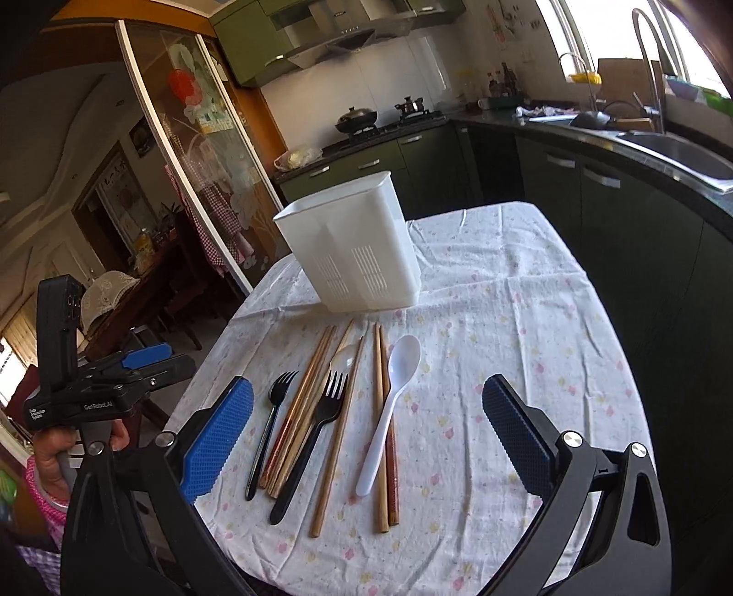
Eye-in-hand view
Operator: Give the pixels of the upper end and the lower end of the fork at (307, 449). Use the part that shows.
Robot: (343, 373) and (272, 524)
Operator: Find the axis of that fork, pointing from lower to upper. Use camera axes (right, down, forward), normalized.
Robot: x=0.33, y=-0.66, z=0.68
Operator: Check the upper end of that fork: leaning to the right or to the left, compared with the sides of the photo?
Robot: To the right
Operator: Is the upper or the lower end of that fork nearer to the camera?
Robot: The lower end
